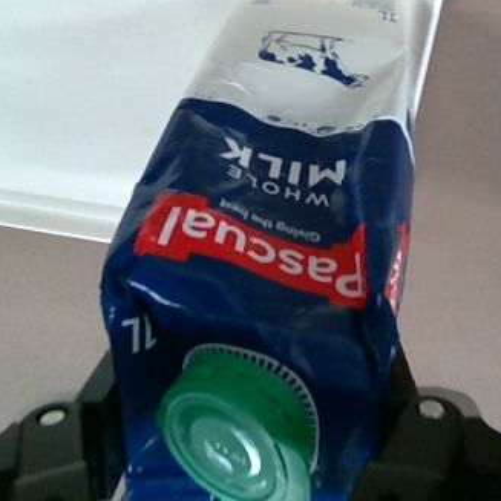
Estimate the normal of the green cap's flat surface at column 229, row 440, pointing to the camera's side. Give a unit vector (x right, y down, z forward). x=-0.36, y=0.53, z=-0.77
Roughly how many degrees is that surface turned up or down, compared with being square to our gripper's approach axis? Down by 16 deg
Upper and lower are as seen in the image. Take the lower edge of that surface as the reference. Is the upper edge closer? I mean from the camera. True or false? True
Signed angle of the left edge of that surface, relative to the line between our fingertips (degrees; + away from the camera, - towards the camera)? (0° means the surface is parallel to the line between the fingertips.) 18
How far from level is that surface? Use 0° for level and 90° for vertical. 13 deg
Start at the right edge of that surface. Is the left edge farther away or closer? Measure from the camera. Farther away
